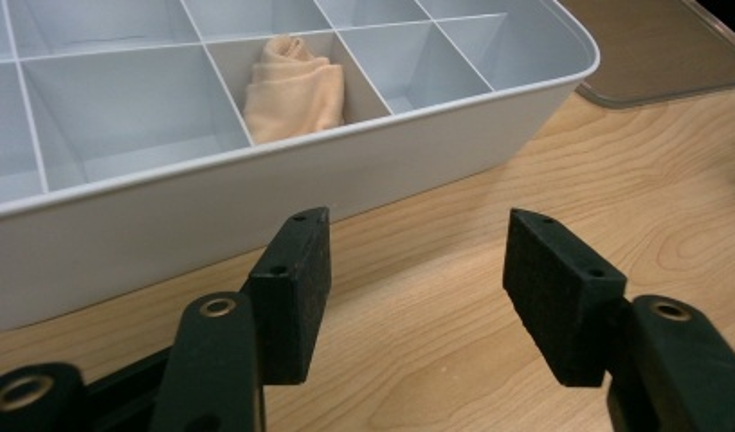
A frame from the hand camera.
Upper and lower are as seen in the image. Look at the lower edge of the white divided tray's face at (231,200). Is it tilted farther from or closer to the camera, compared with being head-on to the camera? farther
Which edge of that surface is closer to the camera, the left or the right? left
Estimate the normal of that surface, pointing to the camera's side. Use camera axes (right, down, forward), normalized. (0.44, 0.84, -0.31)
